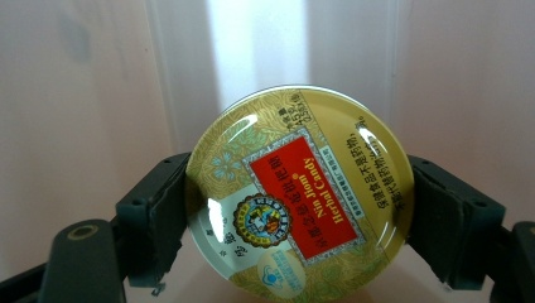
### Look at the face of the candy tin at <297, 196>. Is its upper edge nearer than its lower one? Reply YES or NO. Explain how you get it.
Normal (right, down, forward): [-0.08, 0.21, -0.97]
Result: YES

